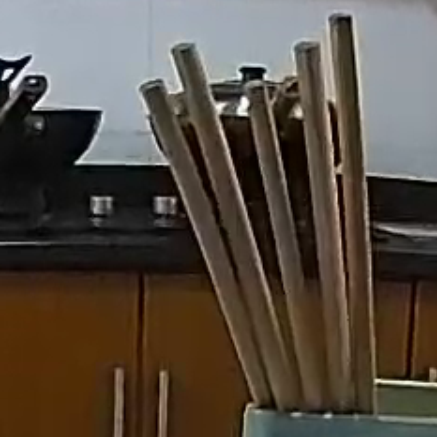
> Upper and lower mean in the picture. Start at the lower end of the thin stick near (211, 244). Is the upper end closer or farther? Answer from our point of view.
closer
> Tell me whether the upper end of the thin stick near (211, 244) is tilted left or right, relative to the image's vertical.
left
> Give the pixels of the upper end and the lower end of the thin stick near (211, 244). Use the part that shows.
(151, 80) and (267, 409)
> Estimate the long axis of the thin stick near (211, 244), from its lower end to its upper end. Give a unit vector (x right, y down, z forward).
x=-0.29, y=-0.88, z=-0.37
